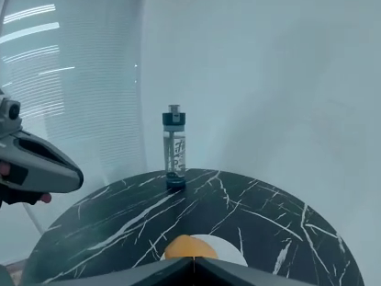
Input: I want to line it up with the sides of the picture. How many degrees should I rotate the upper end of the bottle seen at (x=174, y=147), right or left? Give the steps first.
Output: Ends: upper (x=173, y=105); lower (x=176, y=188)
Result: turn it 2° right
